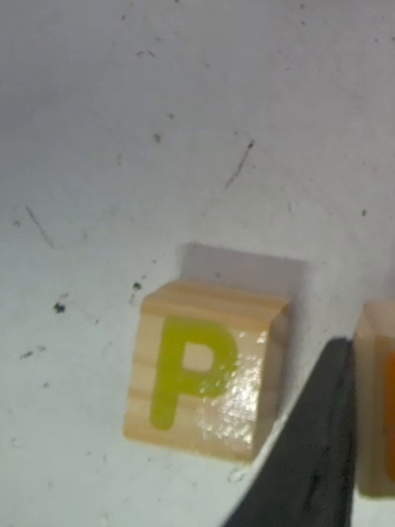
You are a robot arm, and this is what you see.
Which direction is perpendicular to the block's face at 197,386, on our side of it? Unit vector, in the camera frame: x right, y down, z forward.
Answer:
x=-0.45, y=0.26, z=-0.85
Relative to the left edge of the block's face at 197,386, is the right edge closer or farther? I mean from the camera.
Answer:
closer
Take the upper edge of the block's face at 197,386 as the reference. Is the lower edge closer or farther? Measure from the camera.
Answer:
farther
